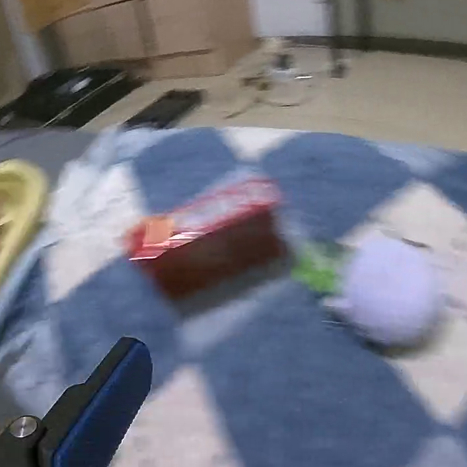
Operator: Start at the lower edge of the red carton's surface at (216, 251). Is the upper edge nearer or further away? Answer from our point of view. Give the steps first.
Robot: Normal (right, down, forward): x=0.28, y=0.58, z=-0.76
Result: Nearer
